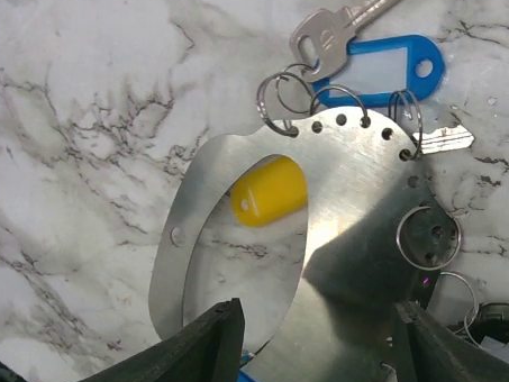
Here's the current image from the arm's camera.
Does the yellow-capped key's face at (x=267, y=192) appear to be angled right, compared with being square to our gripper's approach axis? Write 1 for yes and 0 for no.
0

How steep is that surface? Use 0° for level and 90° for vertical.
4°

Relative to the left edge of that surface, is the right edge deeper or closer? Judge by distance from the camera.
Closer

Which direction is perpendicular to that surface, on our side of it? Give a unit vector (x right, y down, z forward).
(-0.60, 0.16, -0.78)

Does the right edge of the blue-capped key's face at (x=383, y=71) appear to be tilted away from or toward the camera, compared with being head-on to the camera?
Toward

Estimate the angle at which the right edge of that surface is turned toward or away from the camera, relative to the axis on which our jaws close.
Toward by 27°

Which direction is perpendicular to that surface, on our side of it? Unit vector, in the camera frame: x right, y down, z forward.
(-0.61, 0.10, -0.79)

